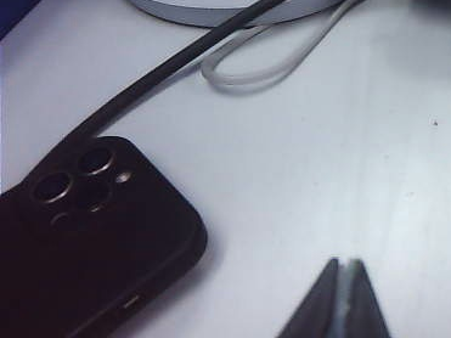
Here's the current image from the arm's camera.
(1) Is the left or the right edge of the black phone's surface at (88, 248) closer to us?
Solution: right
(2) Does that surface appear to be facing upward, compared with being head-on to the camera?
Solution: yes
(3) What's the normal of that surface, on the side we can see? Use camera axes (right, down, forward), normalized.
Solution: [-0.15, -0.67, -0.73]
